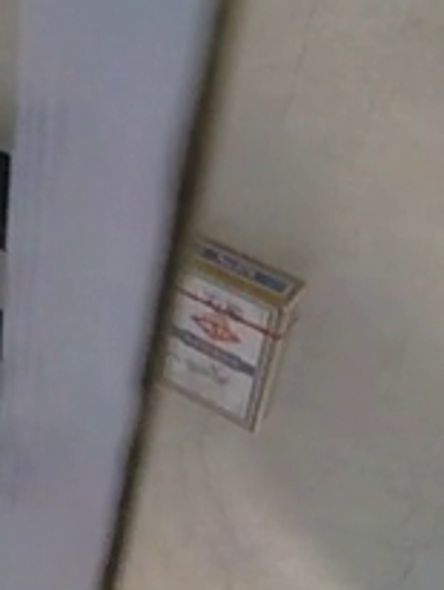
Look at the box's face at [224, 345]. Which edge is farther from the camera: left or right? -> the left edge
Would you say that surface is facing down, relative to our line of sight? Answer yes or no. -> yes
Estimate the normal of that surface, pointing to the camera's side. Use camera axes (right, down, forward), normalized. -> [-0.48, 0.58, -0.66]
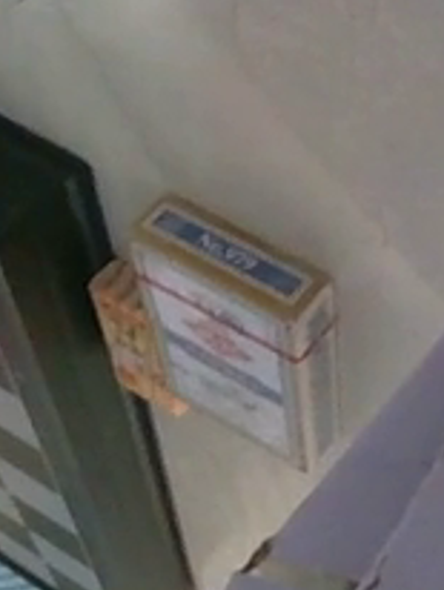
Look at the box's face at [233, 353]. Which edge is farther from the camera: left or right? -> the left edge
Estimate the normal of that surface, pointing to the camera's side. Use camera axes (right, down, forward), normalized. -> [-0.60, 0.67, -0.42]
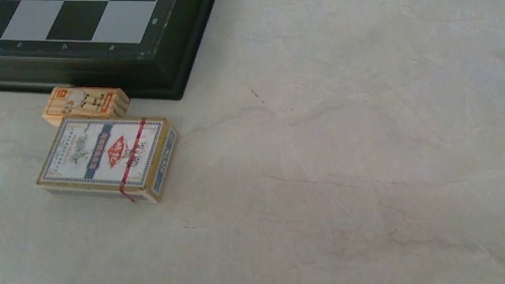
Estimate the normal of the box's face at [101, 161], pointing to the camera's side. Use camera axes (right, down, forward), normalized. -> [-0.27, -0.54, -0.80]
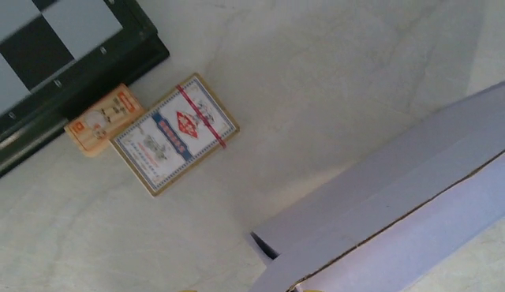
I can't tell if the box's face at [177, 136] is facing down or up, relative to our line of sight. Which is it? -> up
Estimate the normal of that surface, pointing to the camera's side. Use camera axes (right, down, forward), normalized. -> [0.04, -0.12, -0.99]
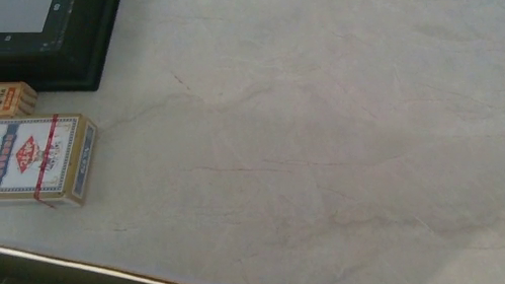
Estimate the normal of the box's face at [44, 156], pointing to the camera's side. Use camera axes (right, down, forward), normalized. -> [-0.18, -0.45, -0.87]
